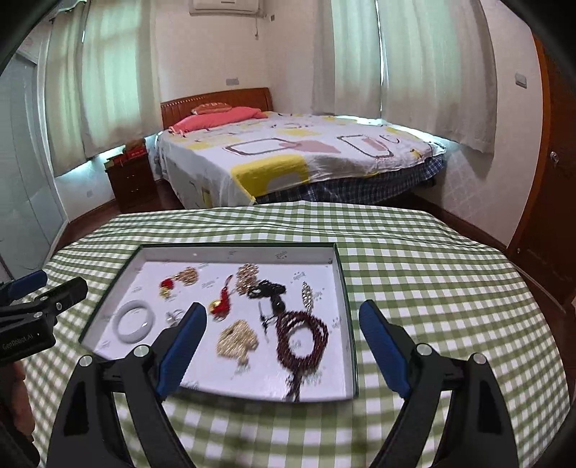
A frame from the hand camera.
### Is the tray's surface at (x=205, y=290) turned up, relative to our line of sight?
yes

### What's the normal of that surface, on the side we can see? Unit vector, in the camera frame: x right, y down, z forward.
x=-0.03, y=-0.82, z=-0.57

